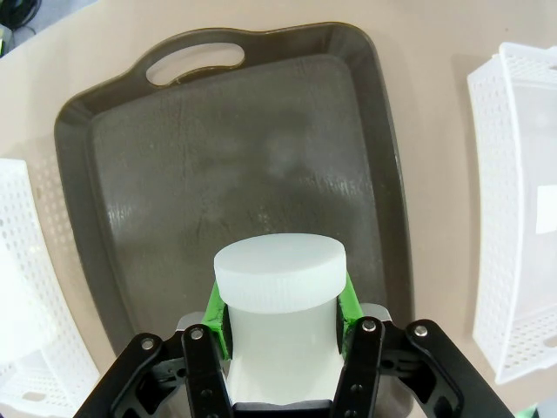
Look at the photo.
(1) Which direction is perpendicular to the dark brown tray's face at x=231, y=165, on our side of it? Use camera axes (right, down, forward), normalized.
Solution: [-0.03, 0.16, -0.99]
